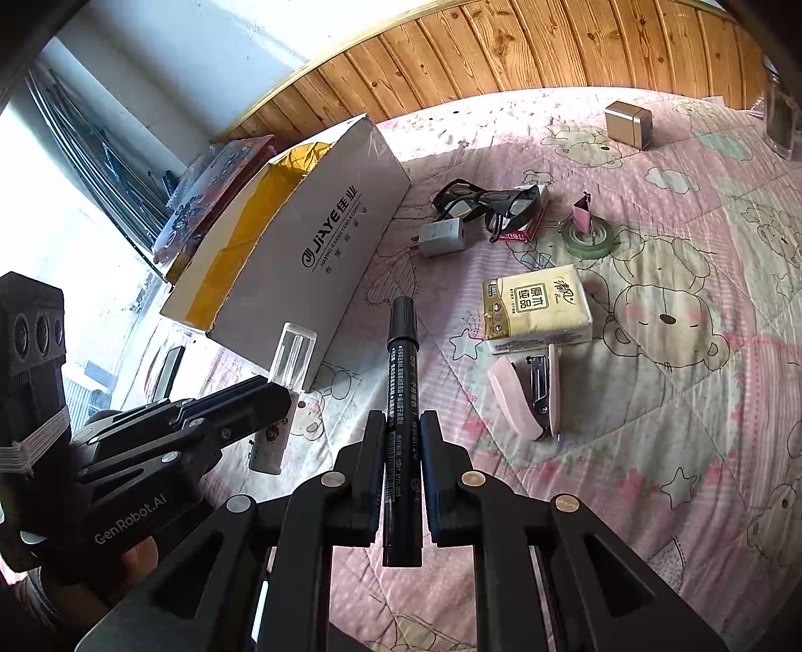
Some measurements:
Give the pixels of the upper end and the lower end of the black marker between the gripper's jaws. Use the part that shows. [404, 295] and [402, 567]
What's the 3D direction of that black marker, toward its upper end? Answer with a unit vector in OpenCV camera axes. x=0.01, y=-0.71, z=0.71
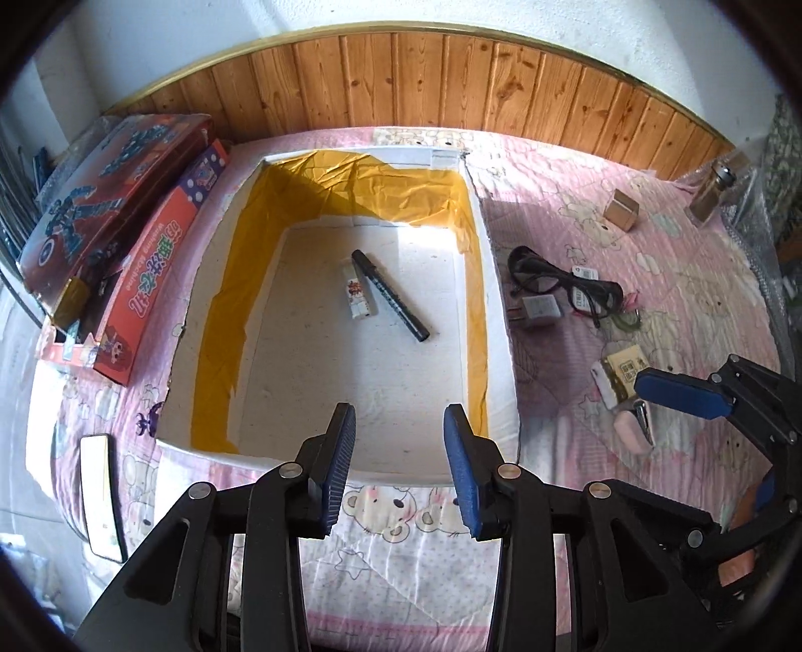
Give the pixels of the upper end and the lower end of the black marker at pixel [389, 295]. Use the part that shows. [353, 251] and [425, 339]
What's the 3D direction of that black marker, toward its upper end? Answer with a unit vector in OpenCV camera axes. x=-0.58, y=-0.73, z=0.37
